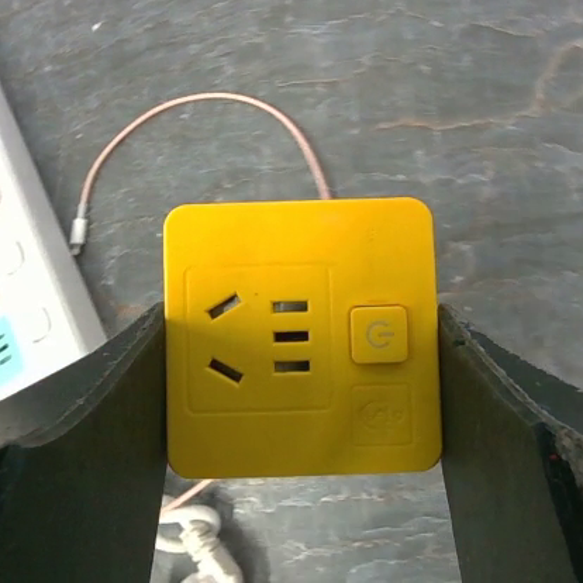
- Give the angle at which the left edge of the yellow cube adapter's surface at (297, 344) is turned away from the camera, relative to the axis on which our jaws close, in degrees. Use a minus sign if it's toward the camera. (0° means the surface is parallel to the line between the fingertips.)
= 0
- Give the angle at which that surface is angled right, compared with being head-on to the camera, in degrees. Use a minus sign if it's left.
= -1
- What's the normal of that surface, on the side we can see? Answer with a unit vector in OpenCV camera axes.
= x=-0.03, y=0.02, z=-1.00
